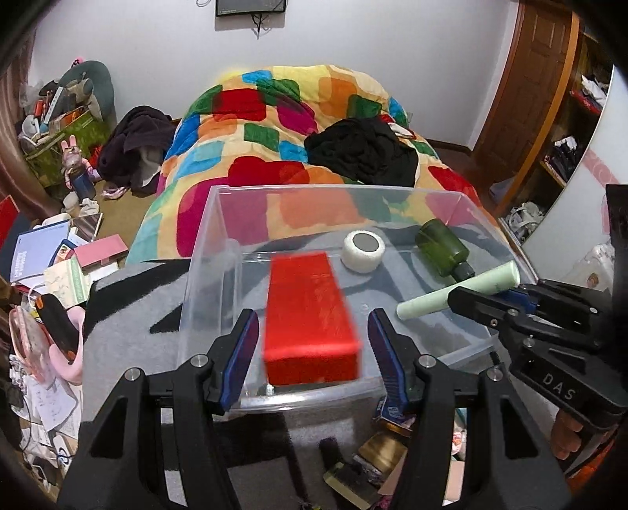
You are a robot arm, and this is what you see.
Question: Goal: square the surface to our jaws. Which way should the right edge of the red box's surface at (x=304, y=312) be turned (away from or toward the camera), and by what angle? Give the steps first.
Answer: Normal (right, down, forward): x=-0.02, y=-0.84, z=-0.54
Line between the fingertips: x=1.00, y=0.01, z=0.01
Result: Turn it 2° away from the camera

